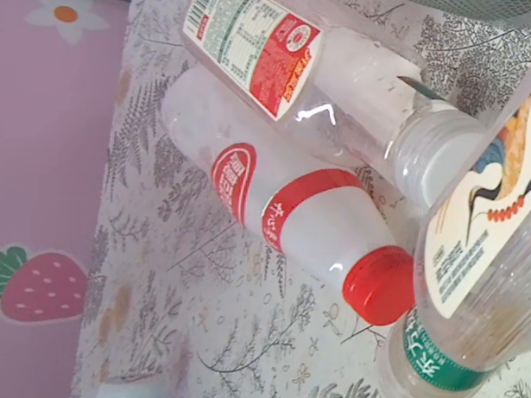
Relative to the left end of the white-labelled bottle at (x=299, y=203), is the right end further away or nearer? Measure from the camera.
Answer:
nearer
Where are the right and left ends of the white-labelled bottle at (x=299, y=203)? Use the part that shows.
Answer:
(x=414, y=304) and (x=164, y=84)
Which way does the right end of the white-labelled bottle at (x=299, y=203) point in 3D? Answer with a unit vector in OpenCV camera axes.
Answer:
(0.48, 0.51, -0.72)
